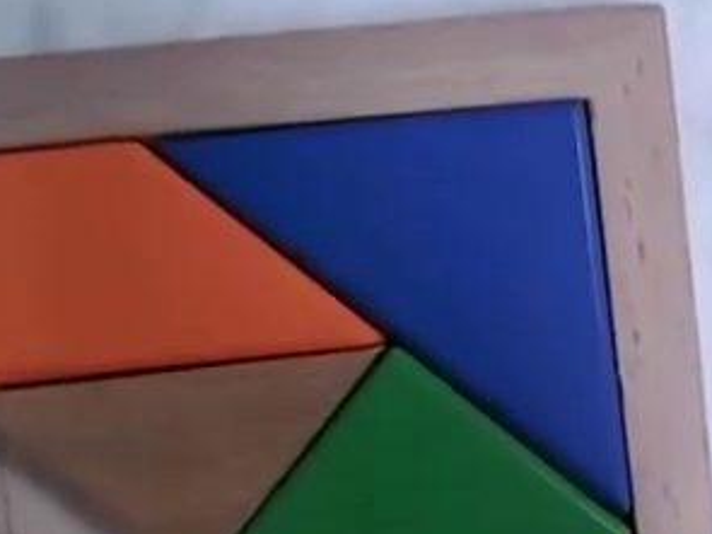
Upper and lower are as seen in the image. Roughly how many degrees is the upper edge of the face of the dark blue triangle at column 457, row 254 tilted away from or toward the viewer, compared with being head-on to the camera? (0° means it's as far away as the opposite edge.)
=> Away by 8 degrees
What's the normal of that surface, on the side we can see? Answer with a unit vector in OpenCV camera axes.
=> [-0.19, -0.12, -0.97]
